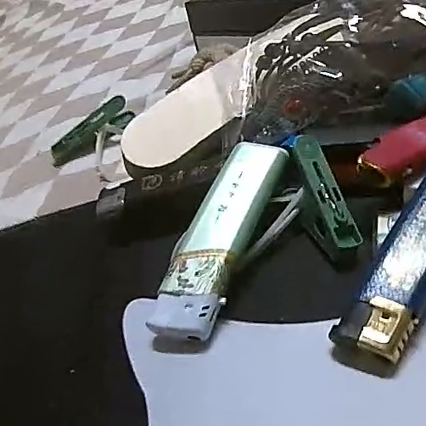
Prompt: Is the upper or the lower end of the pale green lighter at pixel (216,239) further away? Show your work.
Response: Ends: upper (268,141); lower (172,342)
Axis, lower to upper (right, down, forward): (0.38, -0.79, 0.48)
Result: Upper

